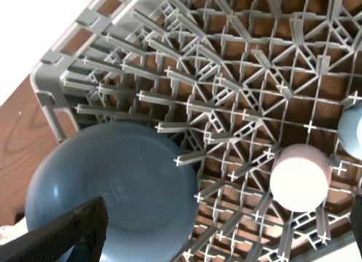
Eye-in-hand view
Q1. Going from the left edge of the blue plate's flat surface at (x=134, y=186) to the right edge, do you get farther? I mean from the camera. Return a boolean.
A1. True

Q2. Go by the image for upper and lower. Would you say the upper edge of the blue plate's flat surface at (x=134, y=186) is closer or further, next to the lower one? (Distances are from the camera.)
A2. Further.

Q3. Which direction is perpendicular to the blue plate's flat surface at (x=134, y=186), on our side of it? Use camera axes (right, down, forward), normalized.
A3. x=0.47, y=-0.51, z=-0.72

